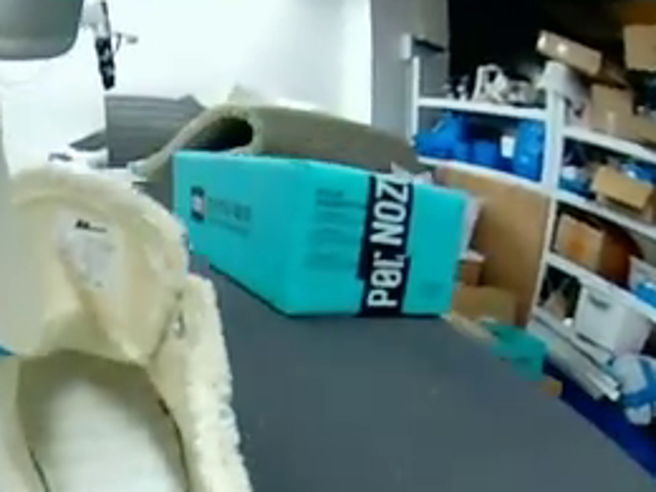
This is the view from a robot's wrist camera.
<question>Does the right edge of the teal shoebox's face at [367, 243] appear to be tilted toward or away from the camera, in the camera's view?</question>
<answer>Away.</answer>
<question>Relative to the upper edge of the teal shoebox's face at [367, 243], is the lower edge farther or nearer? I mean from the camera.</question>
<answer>Farther.</answer>
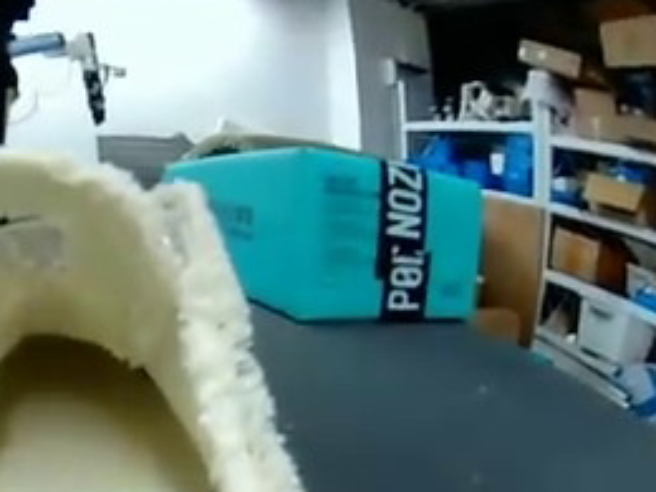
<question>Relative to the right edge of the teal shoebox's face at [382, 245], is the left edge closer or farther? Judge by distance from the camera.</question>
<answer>Closer.</answer>
